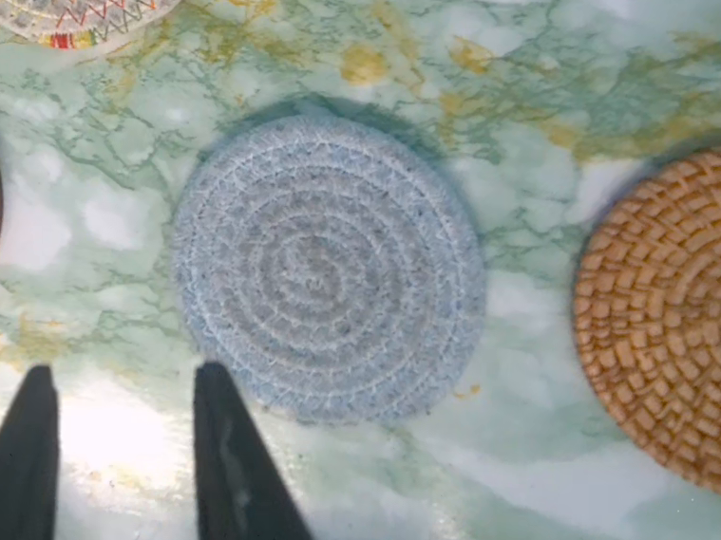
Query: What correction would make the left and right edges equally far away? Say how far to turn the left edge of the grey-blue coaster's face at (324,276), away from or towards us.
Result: turn it 5 degrees away from us
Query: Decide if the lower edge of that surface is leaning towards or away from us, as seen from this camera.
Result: away
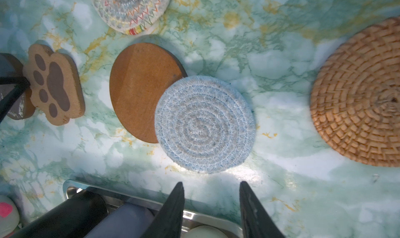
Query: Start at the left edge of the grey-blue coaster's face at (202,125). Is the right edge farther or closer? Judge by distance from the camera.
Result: closer
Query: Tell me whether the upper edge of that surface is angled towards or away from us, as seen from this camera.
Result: towards
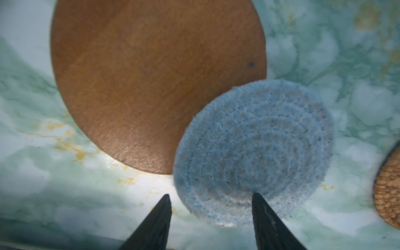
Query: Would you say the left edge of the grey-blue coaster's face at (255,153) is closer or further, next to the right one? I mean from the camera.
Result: closer
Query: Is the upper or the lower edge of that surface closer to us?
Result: upper
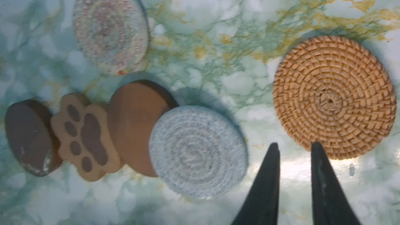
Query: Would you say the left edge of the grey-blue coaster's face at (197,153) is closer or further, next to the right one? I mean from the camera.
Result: further
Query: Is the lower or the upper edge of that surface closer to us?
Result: upper
